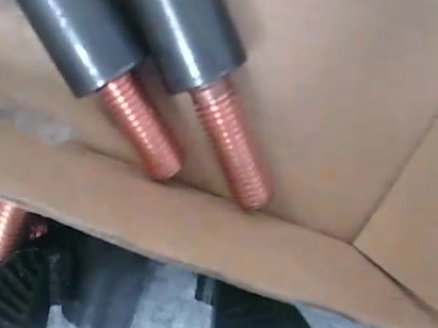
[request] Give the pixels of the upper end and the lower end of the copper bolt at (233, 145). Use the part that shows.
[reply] (207, 82) and (259, 208)
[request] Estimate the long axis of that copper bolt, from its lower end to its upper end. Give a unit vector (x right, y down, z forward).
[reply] [-0.36, -0.87, -0.35]
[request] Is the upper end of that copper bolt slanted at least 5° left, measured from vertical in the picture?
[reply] yes
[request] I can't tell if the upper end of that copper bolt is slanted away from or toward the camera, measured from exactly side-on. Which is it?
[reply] toward the camera
